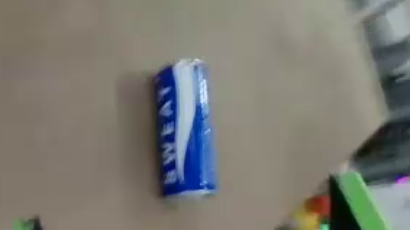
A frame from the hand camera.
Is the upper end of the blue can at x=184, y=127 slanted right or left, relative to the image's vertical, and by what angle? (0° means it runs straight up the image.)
1 degree left.
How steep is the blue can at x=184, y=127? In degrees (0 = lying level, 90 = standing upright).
3 degrees.
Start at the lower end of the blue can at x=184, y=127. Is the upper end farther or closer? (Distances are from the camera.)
Farther.
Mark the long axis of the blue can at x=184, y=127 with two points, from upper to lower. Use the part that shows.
x=182, y=59 and x=185, y=195
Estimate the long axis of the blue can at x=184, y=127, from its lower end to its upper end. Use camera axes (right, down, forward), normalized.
[-0.03, -0.98, 0.18]
